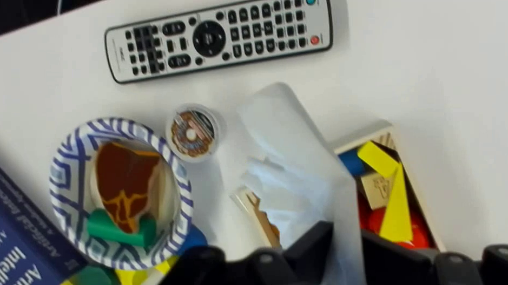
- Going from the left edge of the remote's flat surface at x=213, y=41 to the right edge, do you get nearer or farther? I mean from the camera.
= nearer
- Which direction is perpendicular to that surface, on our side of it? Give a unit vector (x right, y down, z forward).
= x=-0.18, y=0.06, z=-0.98
